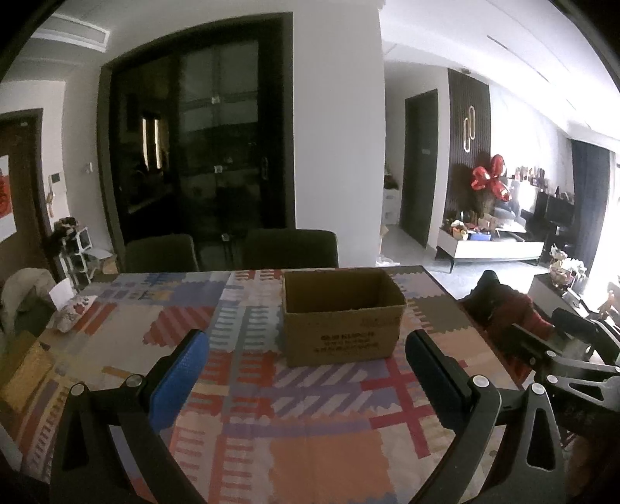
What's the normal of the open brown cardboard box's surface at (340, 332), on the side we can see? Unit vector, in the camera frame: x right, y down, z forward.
x=0.07, y=0.43, z=-0.90
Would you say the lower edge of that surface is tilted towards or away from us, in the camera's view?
Away from us.
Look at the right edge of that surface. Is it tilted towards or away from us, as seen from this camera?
Away from us.
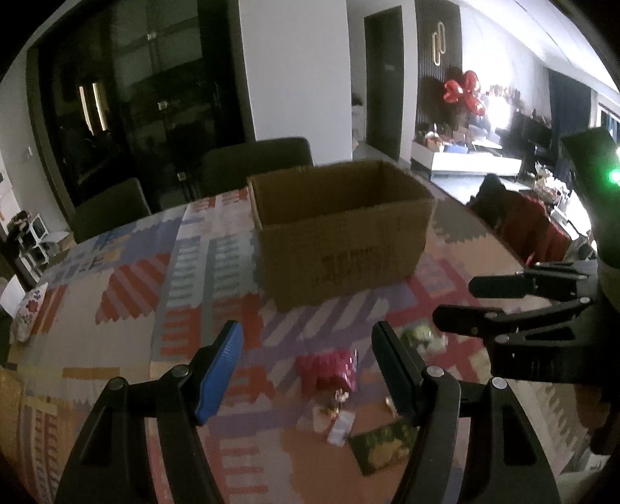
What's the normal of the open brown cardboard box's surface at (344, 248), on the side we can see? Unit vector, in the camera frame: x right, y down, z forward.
x=0.25, y=0.65, z=-0.72
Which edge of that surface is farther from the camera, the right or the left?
The right edge.
